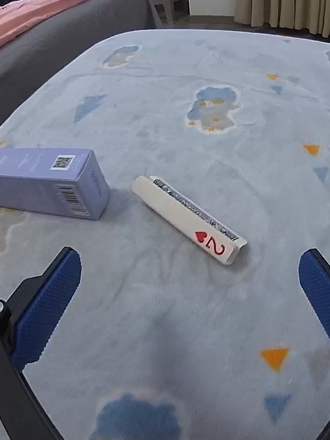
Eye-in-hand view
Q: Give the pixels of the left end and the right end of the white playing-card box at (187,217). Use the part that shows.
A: (137,176) and (238,256)
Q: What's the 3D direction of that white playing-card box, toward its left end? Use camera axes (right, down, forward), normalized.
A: (-0.67, -0.57, 0.48)
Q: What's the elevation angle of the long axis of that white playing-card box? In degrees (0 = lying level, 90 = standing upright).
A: 0°
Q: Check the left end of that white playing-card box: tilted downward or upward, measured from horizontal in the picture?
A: up
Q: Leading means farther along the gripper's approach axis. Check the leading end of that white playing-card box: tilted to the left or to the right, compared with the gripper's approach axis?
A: left
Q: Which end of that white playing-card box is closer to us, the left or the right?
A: right
